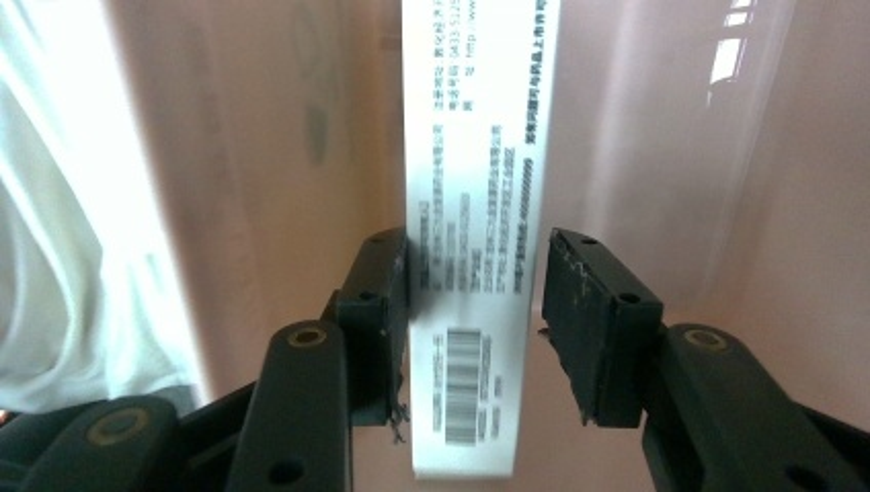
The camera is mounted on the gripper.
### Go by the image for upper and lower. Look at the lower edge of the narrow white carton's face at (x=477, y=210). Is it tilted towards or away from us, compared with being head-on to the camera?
Away.

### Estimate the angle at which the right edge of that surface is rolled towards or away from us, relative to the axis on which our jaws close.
4° towards.

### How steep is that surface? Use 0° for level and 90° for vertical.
11°.

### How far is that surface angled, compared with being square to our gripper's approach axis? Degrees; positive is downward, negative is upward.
0

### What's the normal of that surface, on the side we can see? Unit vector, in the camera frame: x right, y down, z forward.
(-0.06, 0.31, -0.95)

